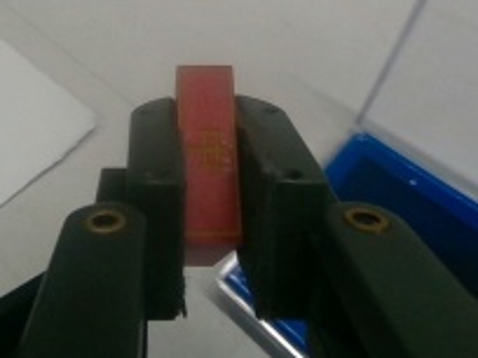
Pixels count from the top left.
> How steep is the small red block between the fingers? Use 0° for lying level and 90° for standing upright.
7°
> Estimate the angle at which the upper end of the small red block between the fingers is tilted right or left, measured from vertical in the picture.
left by 4°
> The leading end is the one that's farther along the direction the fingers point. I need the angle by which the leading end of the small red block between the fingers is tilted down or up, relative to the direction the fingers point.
up by 44°
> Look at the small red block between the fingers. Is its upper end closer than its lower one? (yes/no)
no
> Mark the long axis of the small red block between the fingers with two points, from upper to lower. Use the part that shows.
x=203, y=65 and x=218, y=265
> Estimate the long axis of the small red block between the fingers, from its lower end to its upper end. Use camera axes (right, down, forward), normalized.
(-0.08, -0.94, 0.34)
